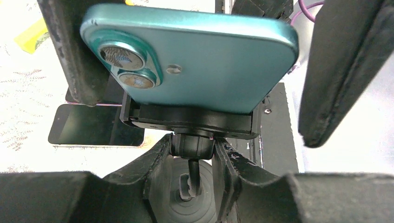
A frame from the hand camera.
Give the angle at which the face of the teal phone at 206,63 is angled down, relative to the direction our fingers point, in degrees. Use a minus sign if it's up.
19

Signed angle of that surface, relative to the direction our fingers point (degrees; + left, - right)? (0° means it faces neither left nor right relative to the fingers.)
6

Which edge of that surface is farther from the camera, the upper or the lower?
lower

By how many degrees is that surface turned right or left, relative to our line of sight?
8 deg left

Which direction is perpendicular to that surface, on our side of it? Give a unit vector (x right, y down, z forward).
(-0.10, 0.93, -0.36)

